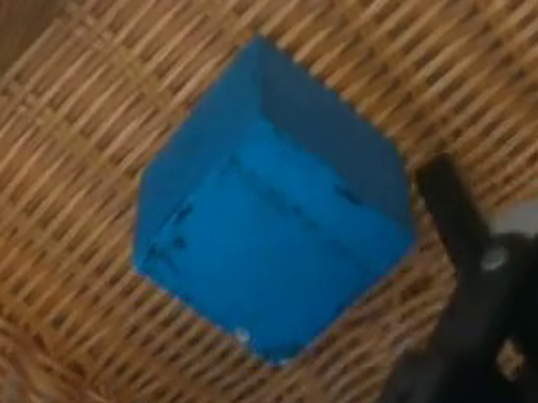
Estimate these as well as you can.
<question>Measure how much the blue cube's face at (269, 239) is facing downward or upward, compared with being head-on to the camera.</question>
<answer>32 deg downward</answer>
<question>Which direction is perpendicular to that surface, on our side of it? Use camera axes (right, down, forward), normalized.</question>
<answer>[0.00, 0.50, -0.87]</answer>
